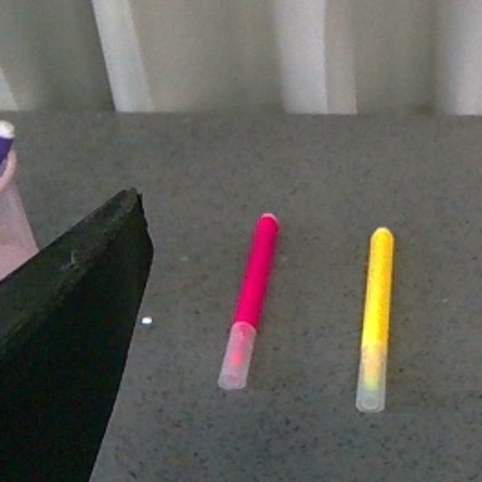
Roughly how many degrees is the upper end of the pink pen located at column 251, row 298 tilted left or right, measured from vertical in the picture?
13° right

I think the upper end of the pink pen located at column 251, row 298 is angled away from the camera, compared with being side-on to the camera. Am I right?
yes

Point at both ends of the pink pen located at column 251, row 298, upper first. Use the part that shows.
column 271, row 214 and column 230, row 390

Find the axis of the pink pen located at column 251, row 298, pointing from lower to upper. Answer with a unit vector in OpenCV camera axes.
[0.18, -0.71, 0.68]

